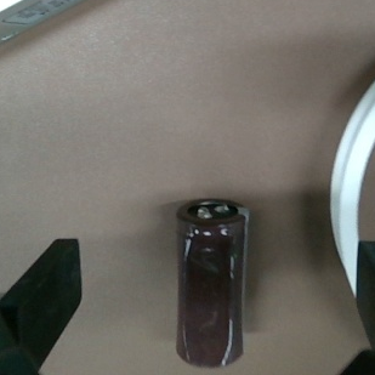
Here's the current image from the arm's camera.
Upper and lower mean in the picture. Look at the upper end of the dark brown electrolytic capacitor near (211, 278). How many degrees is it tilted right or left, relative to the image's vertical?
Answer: Right by 1 deg.
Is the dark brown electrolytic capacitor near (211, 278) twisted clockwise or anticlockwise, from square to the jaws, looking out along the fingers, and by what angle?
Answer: Clockwise by 3 deg.
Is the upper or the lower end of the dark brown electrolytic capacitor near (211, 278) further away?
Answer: Lower.
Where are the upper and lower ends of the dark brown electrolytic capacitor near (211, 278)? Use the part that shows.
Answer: (213, 199) and (209, 366)
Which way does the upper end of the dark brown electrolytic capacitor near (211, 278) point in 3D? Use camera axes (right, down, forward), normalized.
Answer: [0.01, -0.96, -0.28]
